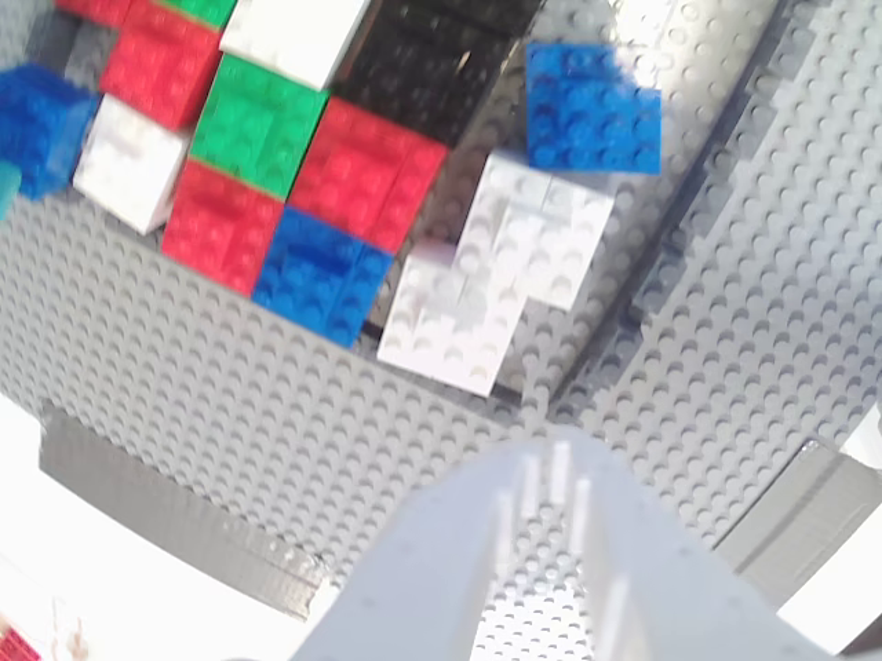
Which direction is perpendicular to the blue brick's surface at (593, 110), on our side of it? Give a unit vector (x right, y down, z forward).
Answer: (-0.17, 0.32, -0.93)
